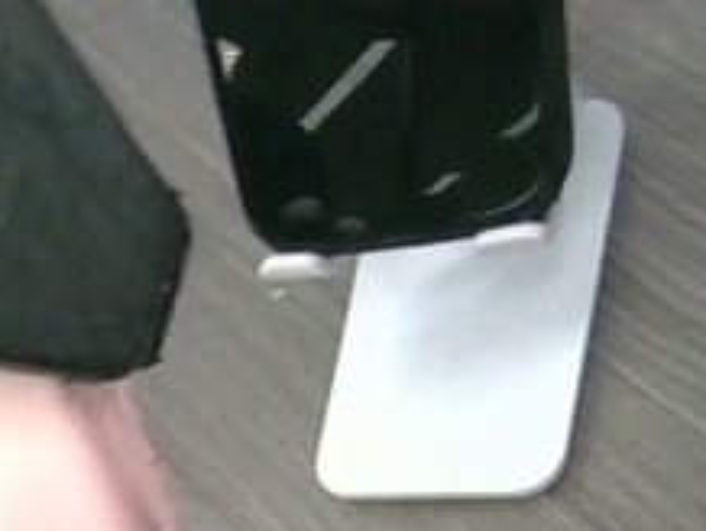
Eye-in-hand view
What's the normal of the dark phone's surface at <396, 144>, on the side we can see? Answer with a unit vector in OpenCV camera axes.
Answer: [-0.31, 0.38, -0.87]
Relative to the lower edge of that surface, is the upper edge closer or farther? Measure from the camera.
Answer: Closer.
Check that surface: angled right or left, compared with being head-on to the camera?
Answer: Left.
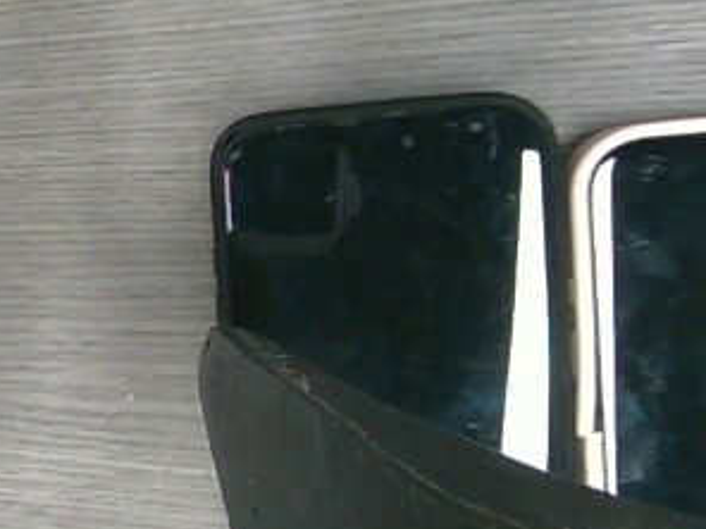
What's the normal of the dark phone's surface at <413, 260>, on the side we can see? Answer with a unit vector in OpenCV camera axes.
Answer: [0.05, 0.09, -1.00]
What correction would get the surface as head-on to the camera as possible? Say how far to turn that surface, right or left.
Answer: Turn it 6 degrees left.
